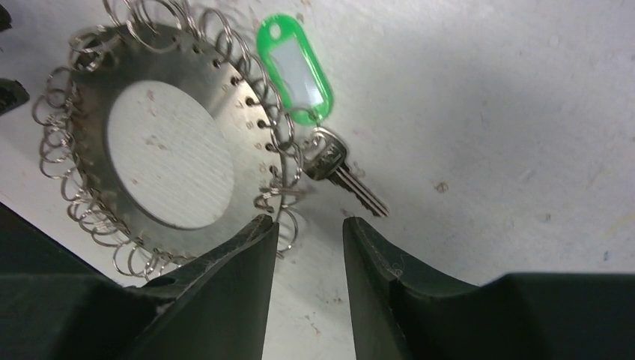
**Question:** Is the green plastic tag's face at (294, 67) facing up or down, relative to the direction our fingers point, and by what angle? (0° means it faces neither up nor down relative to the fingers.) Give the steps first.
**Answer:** Normal (right, down, forward): [-0.28, 0.36, -0.89]
Fingers: [-0.01, -0.77, 0.64]
Result: 28° up.

